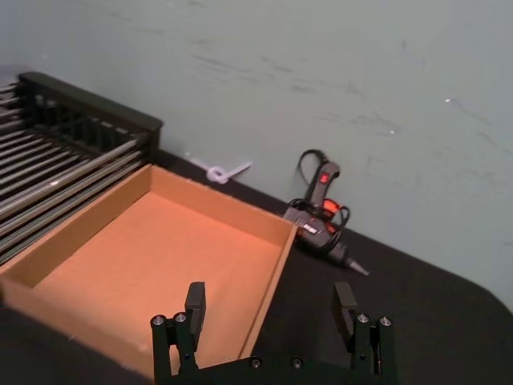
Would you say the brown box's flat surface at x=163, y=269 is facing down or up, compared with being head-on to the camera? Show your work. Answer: Normal (right, down, forward): [0.22, -0.80, -0.55]
Result: Up.
